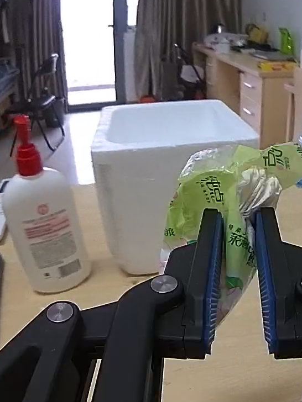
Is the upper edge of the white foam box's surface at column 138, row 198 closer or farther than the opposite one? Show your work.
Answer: Normal (right, down, forward): x=0.07, y=0.49, z=-0.87
Result: Closer
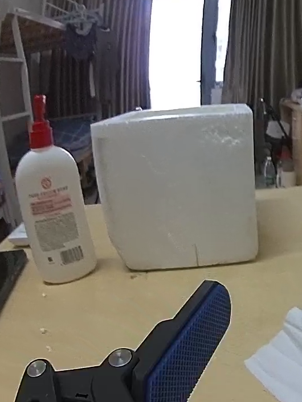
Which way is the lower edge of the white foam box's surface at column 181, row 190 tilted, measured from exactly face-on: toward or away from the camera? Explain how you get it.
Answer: Normal (right, down, forward): x=-0.19, y=0.32, z=-0.93
Result: Away
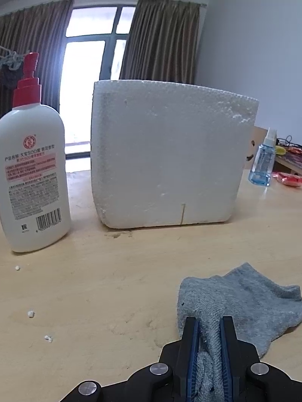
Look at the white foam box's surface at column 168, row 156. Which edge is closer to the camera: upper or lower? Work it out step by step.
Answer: Normal (right, down, forward): x=0.19, y=0.41, z=-0.89
Result: Upper
